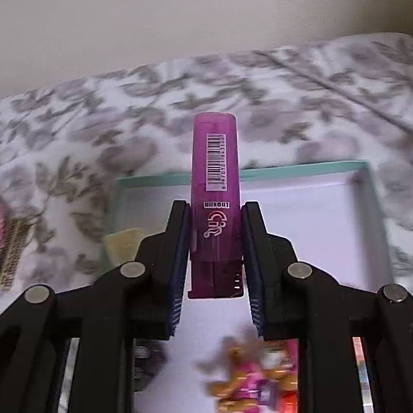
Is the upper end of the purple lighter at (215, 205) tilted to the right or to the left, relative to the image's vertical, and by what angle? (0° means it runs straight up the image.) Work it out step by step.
Ends: upper (214, 112); lower (216, 298)
Result: left by 1°
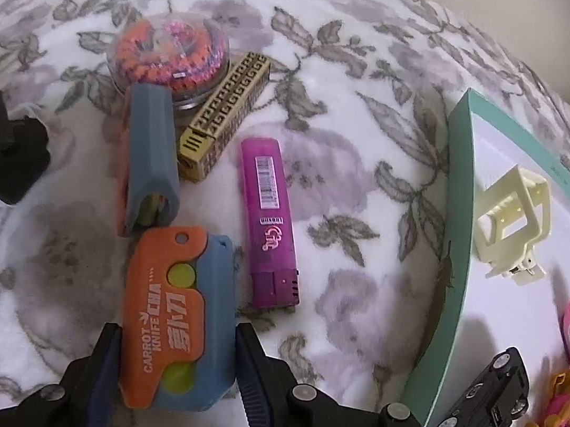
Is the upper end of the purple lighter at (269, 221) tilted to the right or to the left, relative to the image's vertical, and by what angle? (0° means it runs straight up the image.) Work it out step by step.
Ends: upper (258, 136); lower (276, 307)
Result: left by 6°
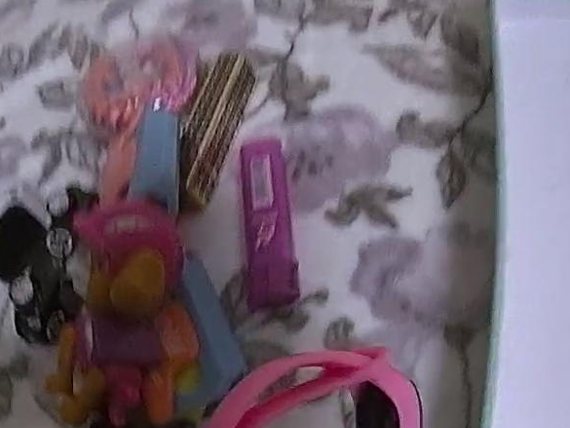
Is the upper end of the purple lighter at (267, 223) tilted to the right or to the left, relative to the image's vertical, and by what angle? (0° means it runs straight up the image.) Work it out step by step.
Ends: upper (259, 138); lower (274, 308)
Result: left by 5°
